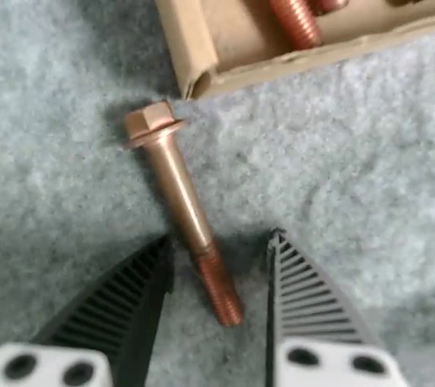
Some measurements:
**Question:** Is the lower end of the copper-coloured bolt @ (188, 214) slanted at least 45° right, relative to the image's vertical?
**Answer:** no

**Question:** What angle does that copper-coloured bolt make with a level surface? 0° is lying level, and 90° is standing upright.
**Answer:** 3°

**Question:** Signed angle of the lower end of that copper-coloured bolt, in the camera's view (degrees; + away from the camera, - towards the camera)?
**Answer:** 13

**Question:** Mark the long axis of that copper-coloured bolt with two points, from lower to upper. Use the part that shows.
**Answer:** (235, 325) and (144, 107)

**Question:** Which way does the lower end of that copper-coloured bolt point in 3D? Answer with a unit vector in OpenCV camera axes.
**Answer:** (0.36, 0.91, 0.18)

